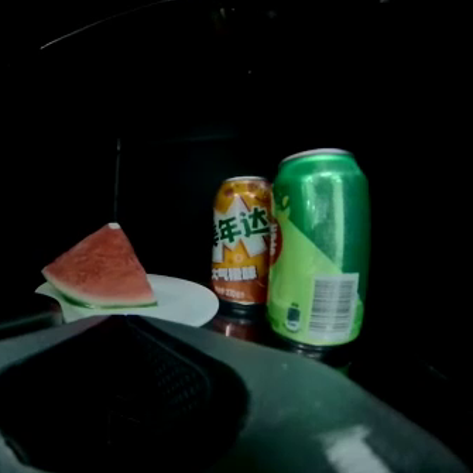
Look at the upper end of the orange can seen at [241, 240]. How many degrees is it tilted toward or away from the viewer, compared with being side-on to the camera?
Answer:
3° toward the viewer
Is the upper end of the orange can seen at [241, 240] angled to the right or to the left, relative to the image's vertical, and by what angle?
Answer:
2° to the right
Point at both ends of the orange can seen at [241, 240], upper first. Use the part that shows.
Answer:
[241, 177] and [237, 306]
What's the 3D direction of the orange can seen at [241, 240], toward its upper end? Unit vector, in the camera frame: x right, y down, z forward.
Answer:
x=0.03, y=-1.00, z=-0.02
